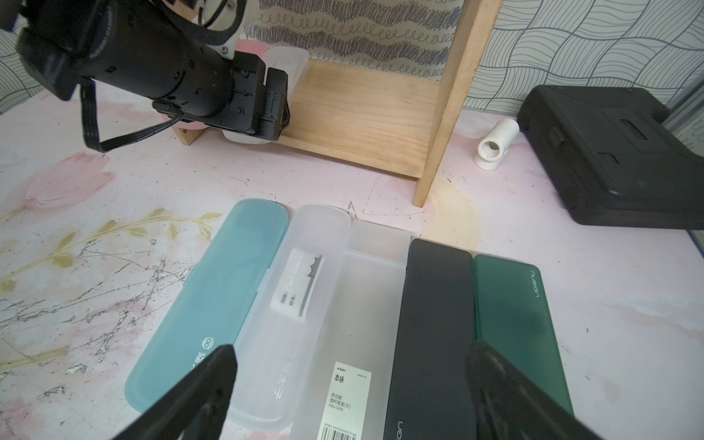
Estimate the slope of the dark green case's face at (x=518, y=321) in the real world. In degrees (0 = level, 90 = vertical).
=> 1 degree
